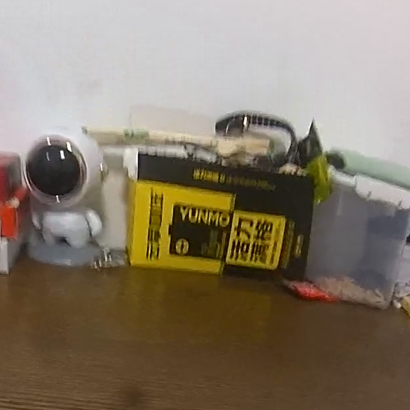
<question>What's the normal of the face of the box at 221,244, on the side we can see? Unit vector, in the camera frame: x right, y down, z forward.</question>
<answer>[0.18, 0.25, -0.95]</answer>
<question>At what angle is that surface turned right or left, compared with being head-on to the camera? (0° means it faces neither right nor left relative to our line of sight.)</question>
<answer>12 degrees right.</answer>
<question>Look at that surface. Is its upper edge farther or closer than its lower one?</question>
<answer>Closer.</answer>
